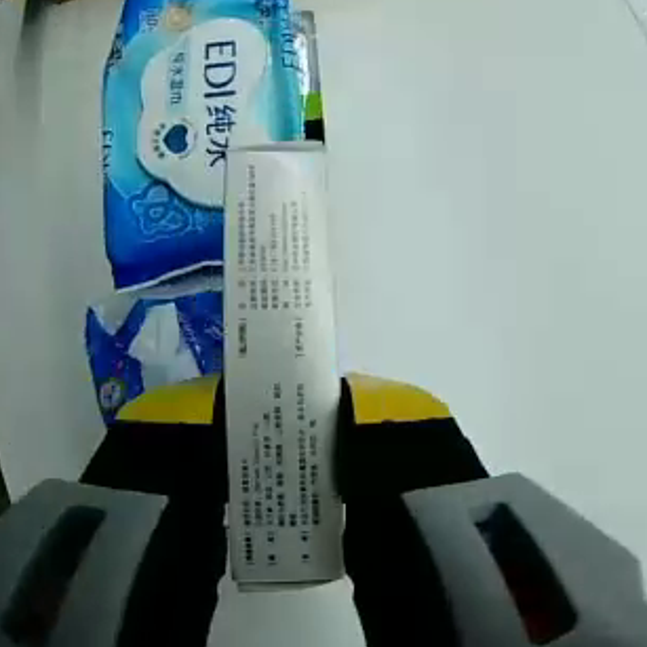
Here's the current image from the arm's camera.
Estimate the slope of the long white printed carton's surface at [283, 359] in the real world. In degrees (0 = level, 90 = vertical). 9 deg
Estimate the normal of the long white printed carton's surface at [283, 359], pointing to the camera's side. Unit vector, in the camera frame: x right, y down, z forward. (0.08, -0.13, -0.99)
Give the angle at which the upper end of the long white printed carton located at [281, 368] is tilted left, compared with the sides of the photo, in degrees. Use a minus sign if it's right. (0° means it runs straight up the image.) 2
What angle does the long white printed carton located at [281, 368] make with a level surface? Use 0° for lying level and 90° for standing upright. 8 deg
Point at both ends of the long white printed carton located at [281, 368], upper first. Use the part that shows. [273, 143] and [290, 588]
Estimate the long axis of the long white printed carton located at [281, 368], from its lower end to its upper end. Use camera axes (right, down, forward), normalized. (-0.06, -0.99, 0.12)
